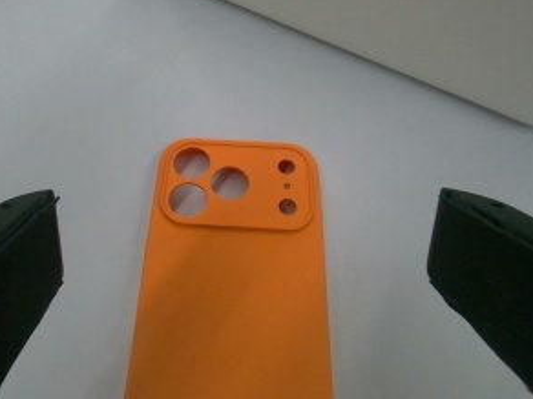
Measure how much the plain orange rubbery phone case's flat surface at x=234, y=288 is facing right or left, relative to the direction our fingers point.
left by 2 deg
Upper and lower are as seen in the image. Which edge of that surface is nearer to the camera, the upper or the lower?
lower
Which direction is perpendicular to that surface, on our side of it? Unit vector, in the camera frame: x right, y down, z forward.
[0.11, -0.40, -0.91]
